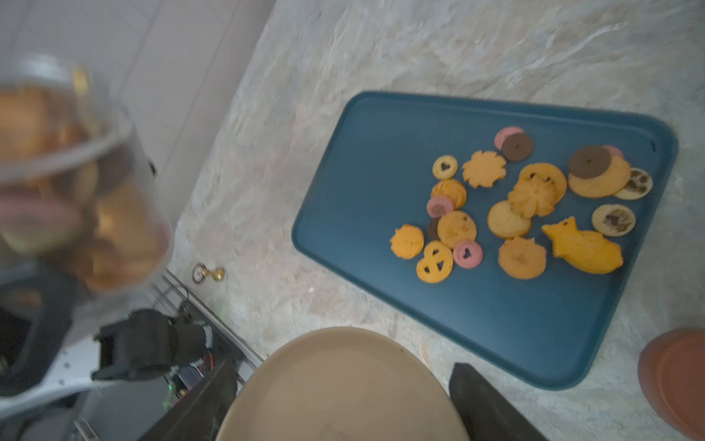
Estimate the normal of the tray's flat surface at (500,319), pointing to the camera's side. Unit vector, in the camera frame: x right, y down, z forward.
x=-0.42, y=-0.26, z=-0.87
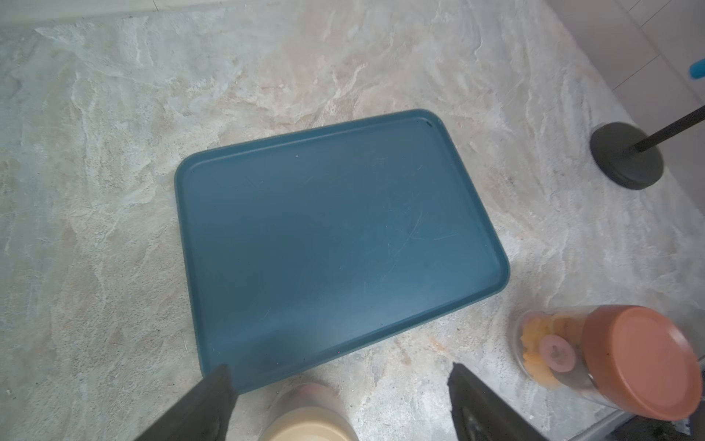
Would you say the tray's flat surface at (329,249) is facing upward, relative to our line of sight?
Yes.
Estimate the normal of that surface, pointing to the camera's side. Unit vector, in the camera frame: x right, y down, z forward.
x=0.16, y=-0.33, z=-0.93
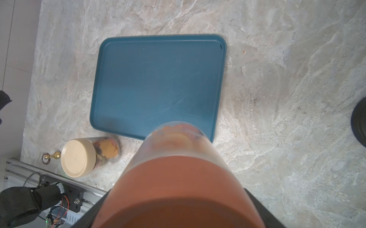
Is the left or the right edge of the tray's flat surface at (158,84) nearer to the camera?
Right.
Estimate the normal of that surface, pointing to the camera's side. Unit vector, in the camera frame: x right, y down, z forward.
x=-0.23, y=-0.09, z=-0.97
